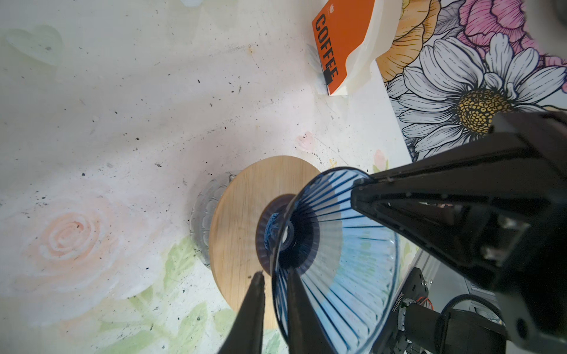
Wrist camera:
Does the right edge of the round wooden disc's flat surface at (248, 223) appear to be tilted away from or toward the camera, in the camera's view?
Away from the camera.
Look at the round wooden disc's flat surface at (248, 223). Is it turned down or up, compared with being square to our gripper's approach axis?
Up.
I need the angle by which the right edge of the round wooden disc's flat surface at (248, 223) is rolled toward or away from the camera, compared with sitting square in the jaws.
Away from the camera by 30°.
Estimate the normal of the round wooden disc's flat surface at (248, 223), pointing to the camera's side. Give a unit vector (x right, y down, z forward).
(0.54, -0.10, -0.83)
